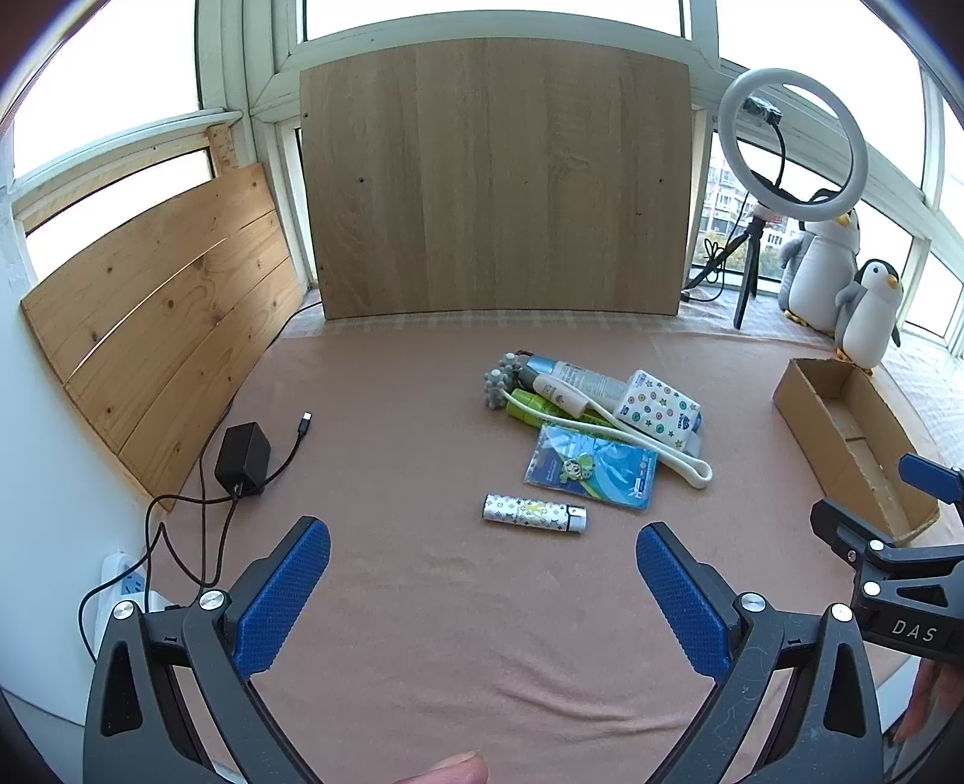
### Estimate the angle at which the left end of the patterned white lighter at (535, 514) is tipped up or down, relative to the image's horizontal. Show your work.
Ends: left (483, 505); right (586, 521)
Result: up by 9 degrees

